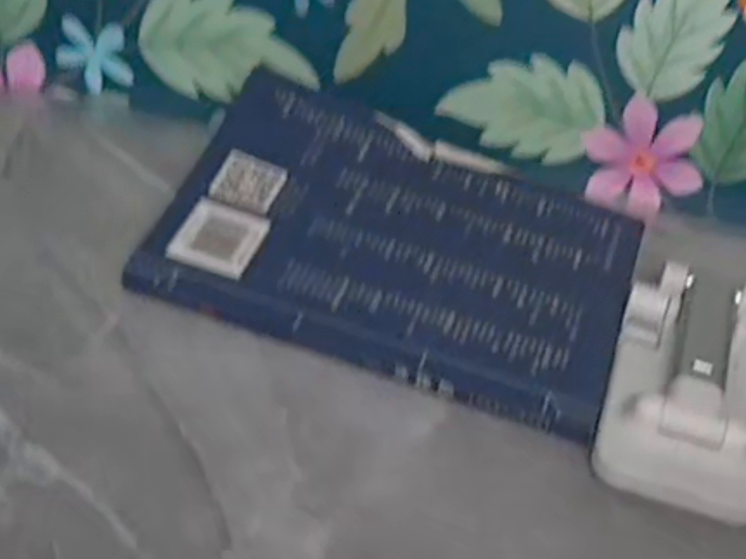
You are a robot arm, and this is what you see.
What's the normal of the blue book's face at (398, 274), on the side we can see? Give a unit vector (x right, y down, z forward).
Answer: [0.09, -0.74, -0.66]
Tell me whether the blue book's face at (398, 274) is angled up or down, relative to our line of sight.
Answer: up
